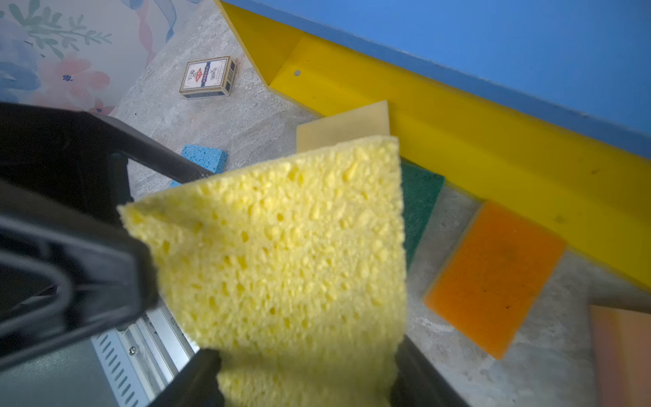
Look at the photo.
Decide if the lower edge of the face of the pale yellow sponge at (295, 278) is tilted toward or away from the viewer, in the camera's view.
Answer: Away
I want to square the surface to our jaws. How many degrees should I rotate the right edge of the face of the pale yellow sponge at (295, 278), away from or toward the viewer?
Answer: 0°
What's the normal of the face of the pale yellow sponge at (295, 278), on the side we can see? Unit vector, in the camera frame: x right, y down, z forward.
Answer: (0.08, 0.26, -0.96)
